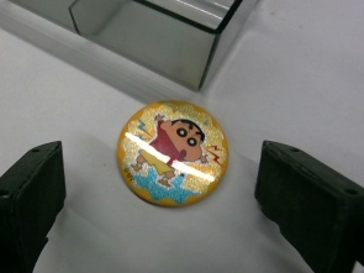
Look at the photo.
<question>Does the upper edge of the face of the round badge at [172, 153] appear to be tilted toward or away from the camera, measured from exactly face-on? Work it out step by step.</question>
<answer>Normal (right, down, forward): (0.07, -0.33, -0.94)
Result: Away.</answer>
